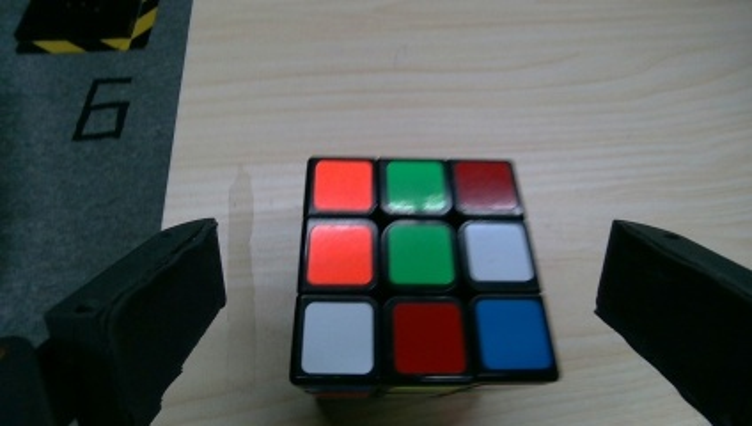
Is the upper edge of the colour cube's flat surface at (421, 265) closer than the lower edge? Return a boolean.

False

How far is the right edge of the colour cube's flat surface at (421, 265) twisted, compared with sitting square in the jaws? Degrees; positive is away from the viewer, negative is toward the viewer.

2

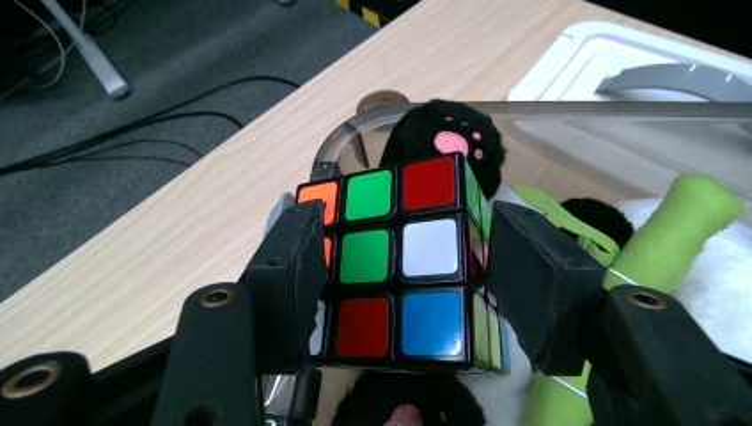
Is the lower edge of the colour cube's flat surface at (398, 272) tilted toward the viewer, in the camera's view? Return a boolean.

True

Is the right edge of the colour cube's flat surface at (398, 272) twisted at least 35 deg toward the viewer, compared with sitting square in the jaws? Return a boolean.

False

